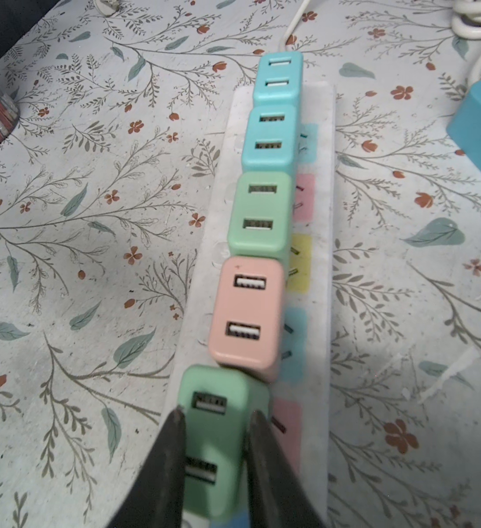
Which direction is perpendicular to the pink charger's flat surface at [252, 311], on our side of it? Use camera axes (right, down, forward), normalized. (-0.13, -0.43, -0.89)
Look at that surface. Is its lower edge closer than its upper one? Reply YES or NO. YES
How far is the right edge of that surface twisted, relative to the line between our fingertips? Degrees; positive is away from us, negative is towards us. -12
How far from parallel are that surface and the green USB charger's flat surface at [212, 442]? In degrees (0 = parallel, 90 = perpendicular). 0 degrees
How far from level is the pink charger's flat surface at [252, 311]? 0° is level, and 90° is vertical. 0 degrees
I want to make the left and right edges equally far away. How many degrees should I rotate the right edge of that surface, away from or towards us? Turn it away from us by 6 degrees
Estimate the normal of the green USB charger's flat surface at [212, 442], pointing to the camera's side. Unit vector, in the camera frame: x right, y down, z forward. (-0.14, -0.43, -0.89)
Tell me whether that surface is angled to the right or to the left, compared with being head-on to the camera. To the left
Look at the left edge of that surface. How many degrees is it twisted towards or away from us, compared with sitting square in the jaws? Away from us by 12 degrees
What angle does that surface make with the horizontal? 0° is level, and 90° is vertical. 0 degrees
